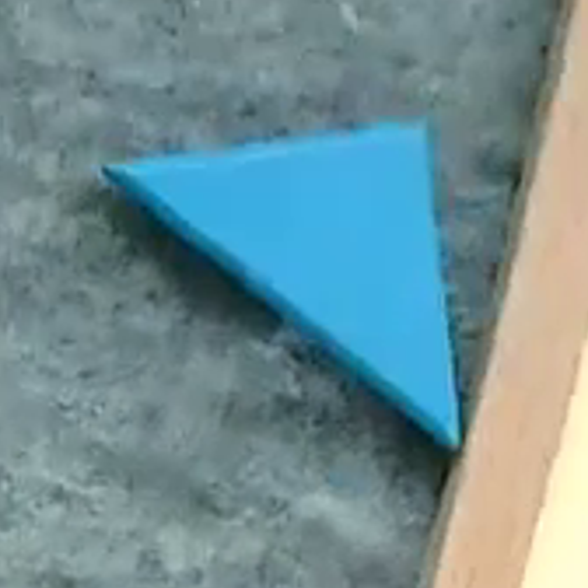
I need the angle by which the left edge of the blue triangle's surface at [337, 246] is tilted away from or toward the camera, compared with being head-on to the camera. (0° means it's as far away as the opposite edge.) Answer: toward by 5 degrees
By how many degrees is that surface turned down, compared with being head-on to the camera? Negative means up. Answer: -8
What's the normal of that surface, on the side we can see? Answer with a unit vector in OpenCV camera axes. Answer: [0.06, -0.11, -0.99]
